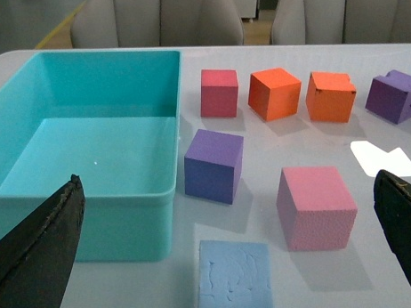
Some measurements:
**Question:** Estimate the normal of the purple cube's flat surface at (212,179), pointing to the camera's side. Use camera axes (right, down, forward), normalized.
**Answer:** [-0.23, 0.65, -0.72]

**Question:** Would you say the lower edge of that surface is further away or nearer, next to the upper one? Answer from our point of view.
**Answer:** Further away

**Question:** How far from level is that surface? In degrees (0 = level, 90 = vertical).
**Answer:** 87 degrees

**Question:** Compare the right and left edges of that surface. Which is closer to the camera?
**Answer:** The right edge

